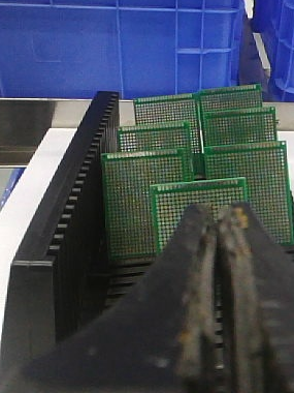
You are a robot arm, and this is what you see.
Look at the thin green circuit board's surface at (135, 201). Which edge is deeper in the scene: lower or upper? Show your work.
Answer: Normal (right, down, forward): (-0.09, 0.18, -0.98)
Result: Lower.
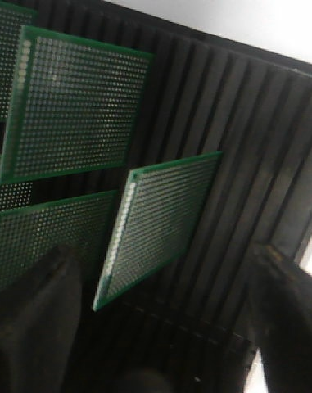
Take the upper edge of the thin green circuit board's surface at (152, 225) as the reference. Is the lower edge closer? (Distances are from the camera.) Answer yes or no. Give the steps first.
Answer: Normal (right, down, forward): (0.81, 0.41, -0.42)
Result: No.
